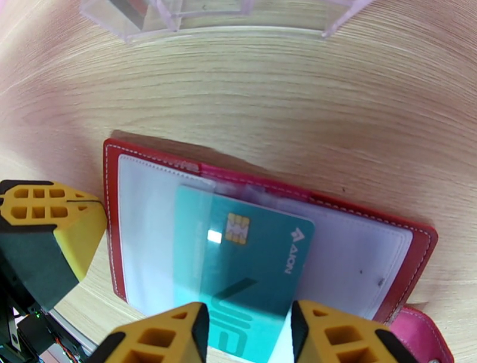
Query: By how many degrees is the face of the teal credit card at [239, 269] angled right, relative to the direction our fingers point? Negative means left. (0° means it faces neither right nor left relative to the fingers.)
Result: -20
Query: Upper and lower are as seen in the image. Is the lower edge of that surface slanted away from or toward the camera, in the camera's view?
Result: Away
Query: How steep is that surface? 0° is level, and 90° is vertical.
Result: 4°
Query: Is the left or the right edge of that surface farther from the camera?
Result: Left
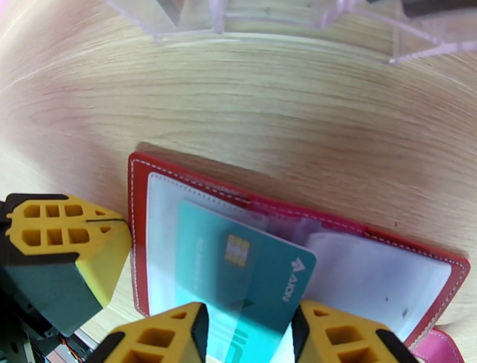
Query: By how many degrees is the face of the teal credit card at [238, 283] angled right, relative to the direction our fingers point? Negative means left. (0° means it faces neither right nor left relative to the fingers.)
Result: -27
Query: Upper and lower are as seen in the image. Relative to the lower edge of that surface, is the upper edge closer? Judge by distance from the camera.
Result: Yes
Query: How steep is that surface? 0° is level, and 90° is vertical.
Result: 10°
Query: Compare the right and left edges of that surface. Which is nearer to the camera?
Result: Right
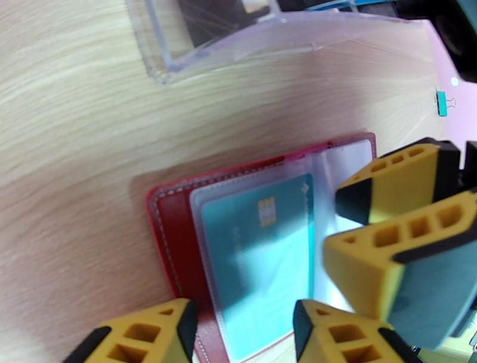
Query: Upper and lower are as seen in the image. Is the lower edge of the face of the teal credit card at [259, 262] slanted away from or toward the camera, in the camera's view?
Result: Away
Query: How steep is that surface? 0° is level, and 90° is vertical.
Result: 3°
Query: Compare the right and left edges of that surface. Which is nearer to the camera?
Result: Left
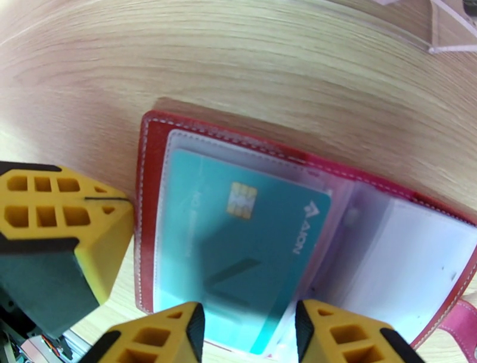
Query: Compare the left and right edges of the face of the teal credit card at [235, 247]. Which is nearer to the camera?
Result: Right
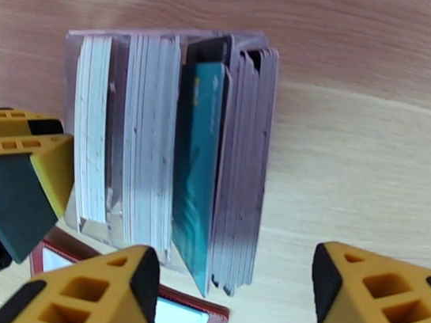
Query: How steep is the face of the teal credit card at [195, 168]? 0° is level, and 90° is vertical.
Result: 51°
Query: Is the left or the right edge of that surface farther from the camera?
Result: Left
